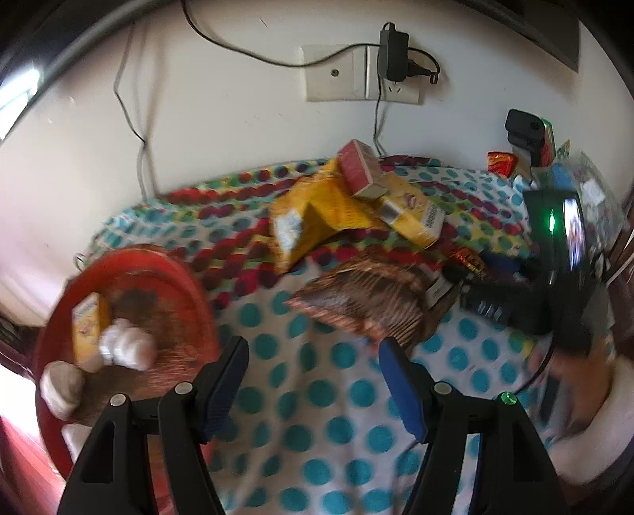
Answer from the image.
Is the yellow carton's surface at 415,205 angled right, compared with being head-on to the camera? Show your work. Normal (right, down, forward): [0.25, -0.44, -0.86]
Result: yes
